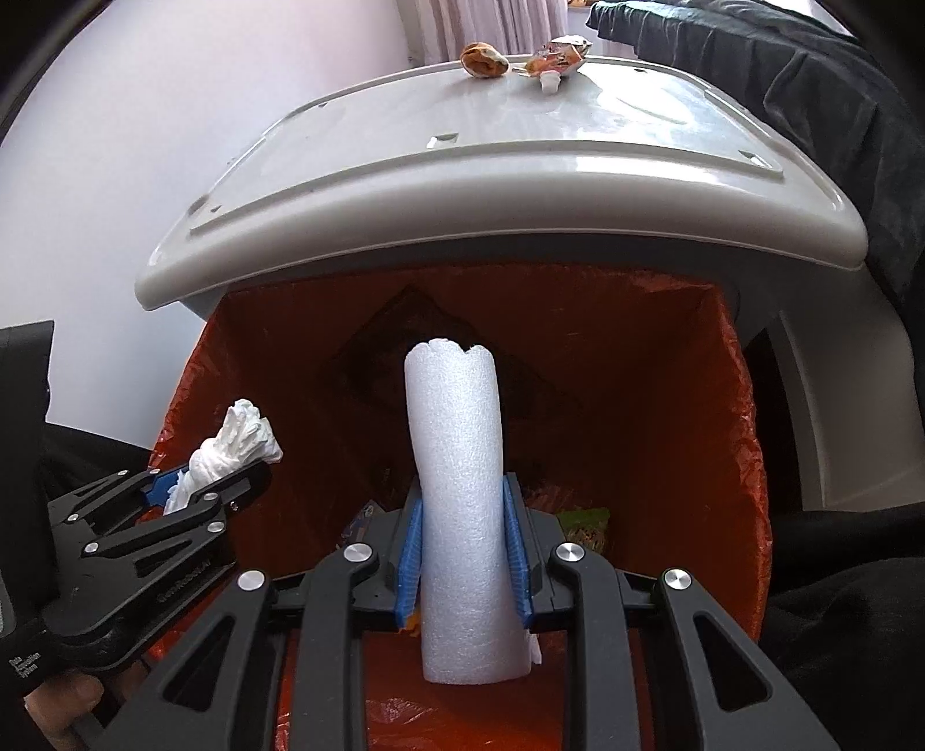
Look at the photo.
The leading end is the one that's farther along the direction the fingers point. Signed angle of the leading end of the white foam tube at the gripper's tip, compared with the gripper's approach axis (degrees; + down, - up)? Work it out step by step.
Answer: Ends: upper 446,337; lower 484,684
Axis, lower to upper (right, down, forward): [-0.10, -0.86, 0.49]
Fingers: [0.01, -0.19, 0.98]
Result: -49
